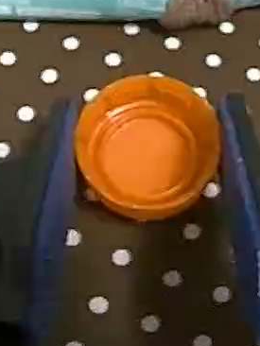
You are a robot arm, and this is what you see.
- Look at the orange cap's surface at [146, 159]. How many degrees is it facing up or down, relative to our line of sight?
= 3° down
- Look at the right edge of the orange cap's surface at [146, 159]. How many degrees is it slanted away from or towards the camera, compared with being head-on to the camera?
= 2° towards
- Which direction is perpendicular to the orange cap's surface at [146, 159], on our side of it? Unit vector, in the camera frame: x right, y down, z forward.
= [-0.06, 0.07, -1.00]
